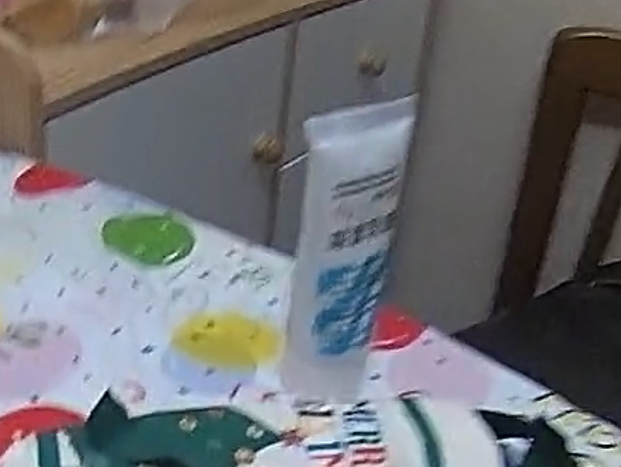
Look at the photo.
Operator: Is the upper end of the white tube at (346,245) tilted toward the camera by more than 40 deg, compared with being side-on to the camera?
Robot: nope
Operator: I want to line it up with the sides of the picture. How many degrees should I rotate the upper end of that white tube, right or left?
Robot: turn it 10 deg left
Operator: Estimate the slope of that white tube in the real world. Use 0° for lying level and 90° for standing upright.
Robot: 82 deg
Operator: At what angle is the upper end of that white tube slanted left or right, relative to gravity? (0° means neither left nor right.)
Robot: 0 deg
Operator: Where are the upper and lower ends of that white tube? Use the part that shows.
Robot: (372,88) and (317,402)
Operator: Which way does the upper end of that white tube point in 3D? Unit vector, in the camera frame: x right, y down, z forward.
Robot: [0.16, -0.92, -0.36]
